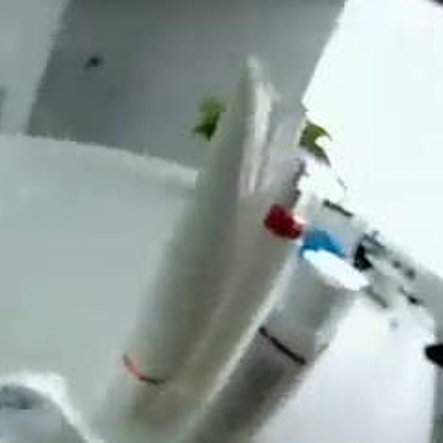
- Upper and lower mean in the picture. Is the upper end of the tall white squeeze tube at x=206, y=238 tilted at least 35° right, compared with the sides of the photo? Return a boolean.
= False
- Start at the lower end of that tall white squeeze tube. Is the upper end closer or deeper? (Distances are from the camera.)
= Closer.
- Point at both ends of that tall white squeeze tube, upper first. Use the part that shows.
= x=269, y=65 and x=132, y=414
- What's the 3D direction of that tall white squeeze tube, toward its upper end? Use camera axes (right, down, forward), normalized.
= (0.38, -0.90, -0.23)
